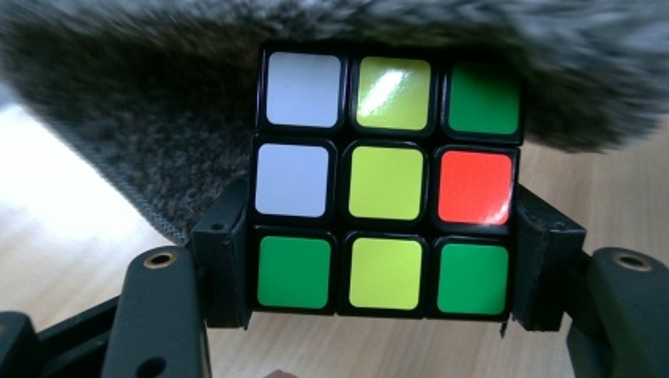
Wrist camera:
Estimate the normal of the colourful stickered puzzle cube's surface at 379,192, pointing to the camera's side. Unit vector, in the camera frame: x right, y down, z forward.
x=-0.03, y=0.05, z=-1.00

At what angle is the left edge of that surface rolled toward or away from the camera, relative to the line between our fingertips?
Away by 2°

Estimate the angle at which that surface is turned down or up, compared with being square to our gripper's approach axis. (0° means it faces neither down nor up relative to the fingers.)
Up by 16°

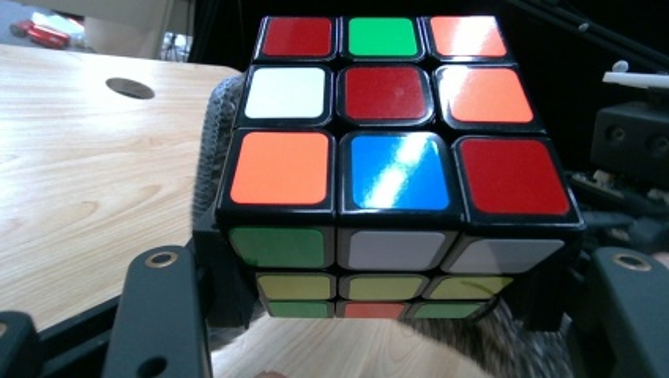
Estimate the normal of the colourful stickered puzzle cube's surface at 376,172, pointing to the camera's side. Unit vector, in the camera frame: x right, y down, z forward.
x=0.00, y=-0.48, z=-0.88

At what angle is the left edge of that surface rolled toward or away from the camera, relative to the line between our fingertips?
0°

